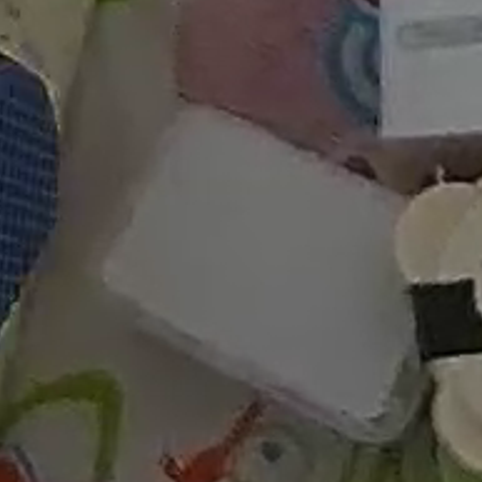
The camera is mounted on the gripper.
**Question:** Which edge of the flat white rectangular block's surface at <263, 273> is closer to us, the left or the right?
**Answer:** right

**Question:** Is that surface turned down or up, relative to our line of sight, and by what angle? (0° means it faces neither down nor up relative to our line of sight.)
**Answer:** up by 15°

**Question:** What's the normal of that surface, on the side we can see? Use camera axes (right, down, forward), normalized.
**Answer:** (-0.24, -0.28, -0.93)

